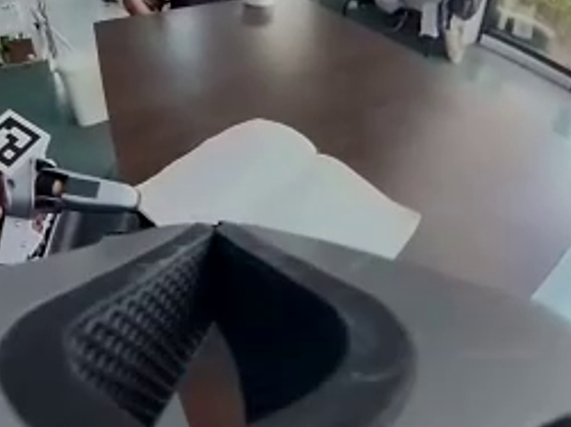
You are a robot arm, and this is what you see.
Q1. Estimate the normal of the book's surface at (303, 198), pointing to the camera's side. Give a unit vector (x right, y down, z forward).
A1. x=0.13, y=-0.58, z=-0.81

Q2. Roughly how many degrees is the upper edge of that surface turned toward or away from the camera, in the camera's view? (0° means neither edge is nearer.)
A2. 38 degrees away from the camera

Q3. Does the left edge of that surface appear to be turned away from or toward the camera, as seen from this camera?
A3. toward the camera

